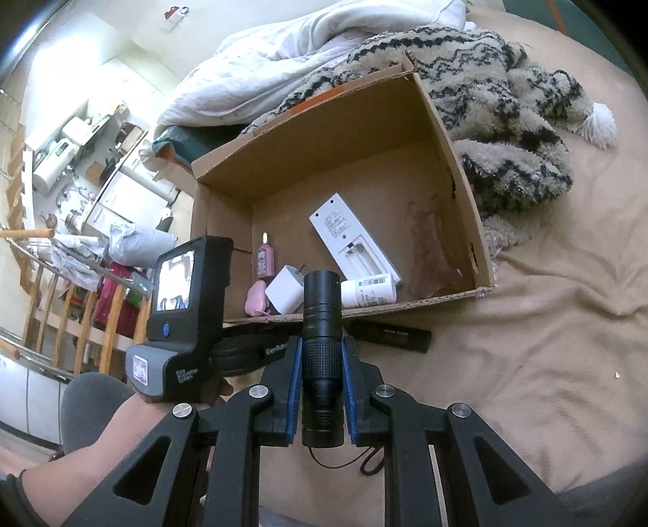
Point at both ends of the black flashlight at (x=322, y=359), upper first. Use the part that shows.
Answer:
(x=324, y=269) and (x=320, y=447)
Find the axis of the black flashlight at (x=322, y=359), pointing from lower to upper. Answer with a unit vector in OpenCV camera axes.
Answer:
(0.02, -0.89, 0.45)
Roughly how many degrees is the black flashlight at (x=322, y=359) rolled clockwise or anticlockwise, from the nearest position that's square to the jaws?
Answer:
1° clockwise
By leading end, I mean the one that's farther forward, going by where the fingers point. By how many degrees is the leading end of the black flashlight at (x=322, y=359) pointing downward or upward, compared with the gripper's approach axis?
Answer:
52° up
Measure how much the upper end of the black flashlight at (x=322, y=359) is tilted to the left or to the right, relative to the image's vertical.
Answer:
1° right
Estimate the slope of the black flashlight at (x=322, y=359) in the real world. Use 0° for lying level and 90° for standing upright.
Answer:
3°
